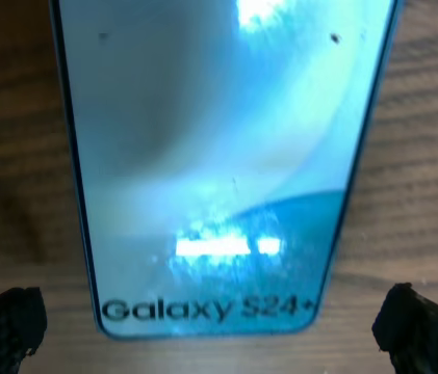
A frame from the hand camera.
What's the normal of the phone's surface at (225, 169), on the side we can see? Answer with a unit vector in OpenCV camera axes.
(0.12, 0.47, -0.88)
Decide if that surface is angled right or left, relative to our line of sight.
right
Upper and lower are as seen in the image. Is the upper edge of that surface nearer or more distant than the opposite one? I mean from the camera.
nearer
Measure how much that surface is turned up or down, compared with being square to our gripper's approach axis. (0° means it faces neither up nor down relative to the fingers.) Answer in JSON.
{"direction": "down", "degrees": 2}
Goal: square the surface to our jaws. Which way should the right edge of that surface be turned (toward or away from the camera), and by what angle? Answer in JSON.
{"turn": "toward", "degrees": 4}
